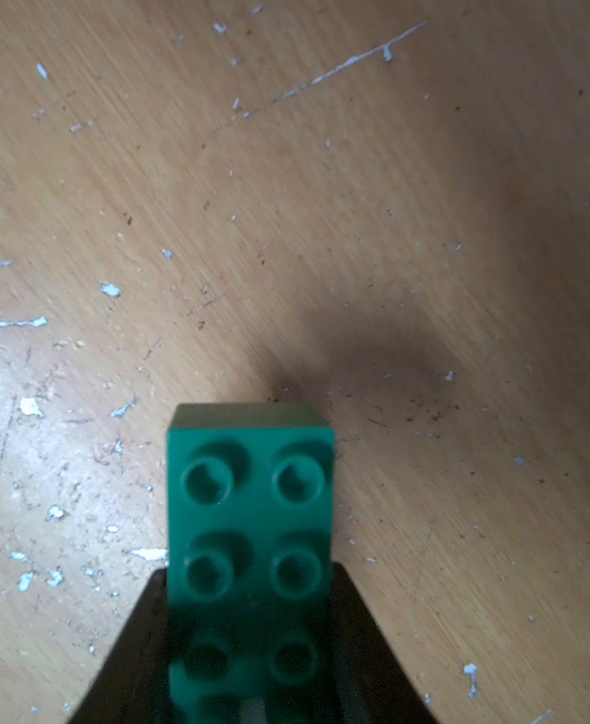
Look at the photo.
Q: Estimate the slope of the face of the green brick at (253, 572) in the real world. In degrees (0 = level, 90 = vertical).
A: 5 degrees
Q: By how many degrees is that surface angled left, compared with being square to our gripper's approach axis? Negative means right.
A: -3
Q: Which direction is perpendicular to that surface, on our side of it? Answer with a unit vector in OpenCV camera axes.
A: [0.19, 0.06, -0.98]
